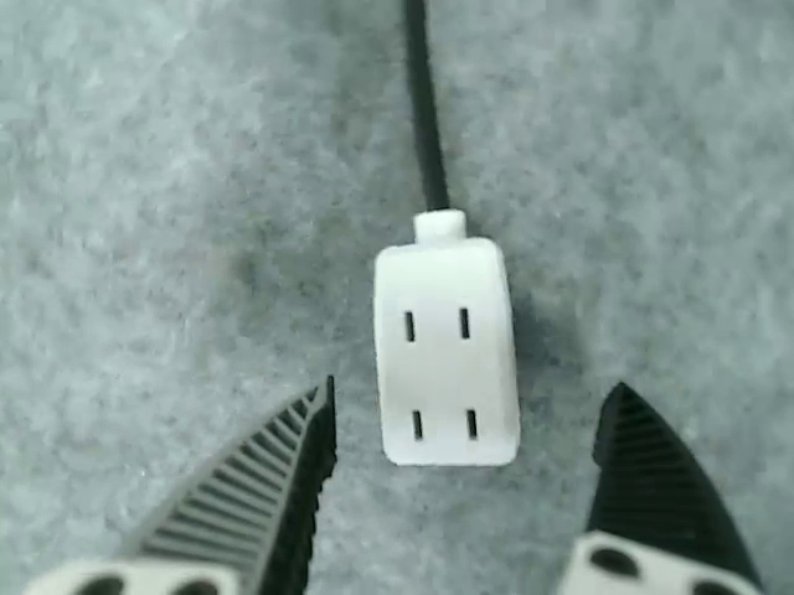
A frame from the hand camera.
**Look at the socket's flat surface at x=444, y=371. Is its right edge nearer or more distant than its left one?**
Nearer.

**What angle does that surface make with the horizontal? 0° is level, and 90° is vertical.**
4 deg.

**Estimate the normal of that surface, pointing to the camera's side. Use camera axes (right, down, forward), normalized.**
[-0.28, 0.07, -0.96]

